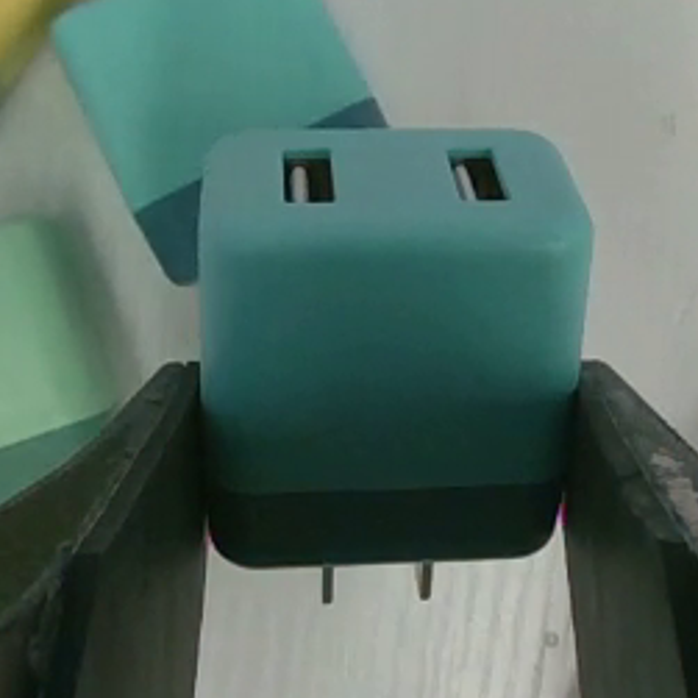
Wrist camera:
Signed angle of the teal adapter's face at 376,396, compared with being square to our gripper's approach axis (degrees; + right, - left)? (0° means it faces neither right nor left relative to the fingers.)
6
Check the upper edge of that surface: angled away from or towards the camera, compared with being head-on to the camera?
towards
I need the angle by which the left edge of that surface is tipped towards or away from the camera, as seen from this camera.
5 degrees towards
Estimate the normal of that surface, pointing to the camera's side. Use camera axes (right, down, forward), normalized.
[0.06, 0.52, -0.85]
